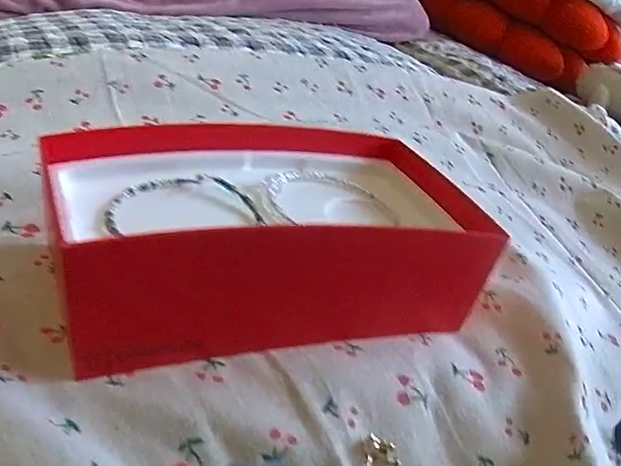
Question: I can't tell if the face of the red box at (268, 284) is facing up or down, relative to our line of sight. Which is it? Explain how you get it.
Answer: Normal (right, down, forward): [0.43, 0.53, -0.73]
Result: down

